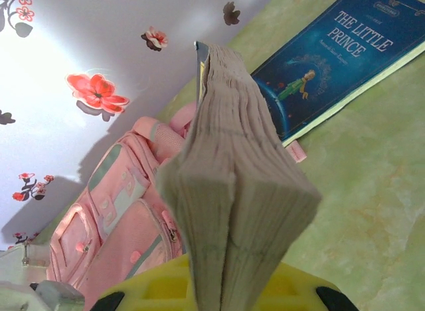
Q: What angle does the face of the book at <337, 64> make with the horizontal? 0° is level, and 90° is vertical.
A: 3 deg.
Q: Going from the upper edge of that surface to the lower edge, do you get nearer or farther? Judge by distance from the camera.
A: Nearer.
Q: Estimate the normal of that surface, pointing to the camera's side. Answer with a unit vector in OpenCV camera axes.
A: (-0.62, -0.41, -0.67)
